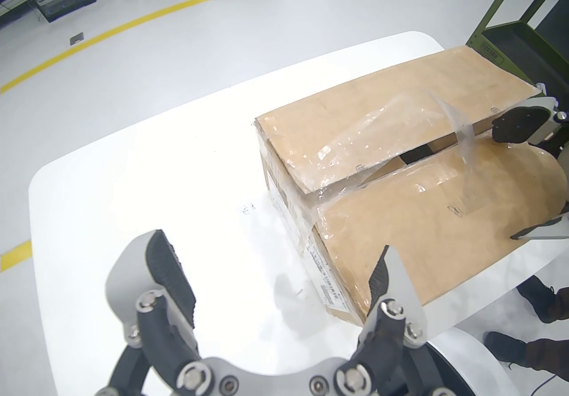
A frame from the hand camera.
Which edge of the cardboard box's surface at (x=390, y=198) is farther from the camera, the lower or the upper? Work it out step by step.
Normal (right, down, forward): (0.01, -0.42, -0.91)
Result: the upper edge
